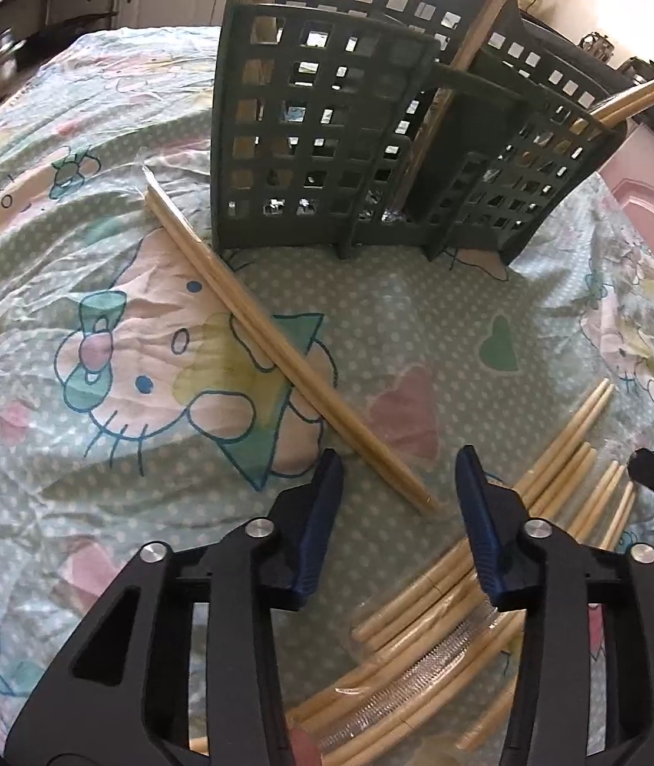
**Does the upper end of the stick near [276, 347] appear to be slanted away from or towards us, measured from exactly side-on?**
Away.

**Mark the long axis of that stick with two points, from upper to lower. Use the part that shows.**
[138, 173] and [433, 511]

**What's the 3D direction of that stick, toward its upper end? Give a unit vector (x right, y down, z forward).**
[-0.67, -0.72, 0.17]

